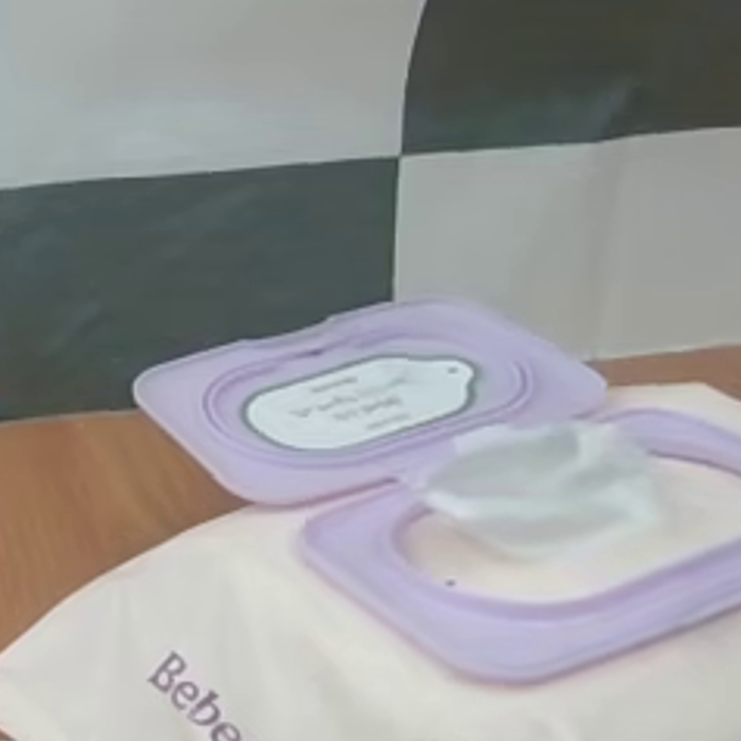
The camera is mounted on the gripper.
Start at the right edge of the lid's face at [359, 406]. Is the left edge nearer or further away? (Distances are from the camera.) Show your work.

Normal (right, down, forward): [0.08, -0.87, -0.49]
Result: Nearer

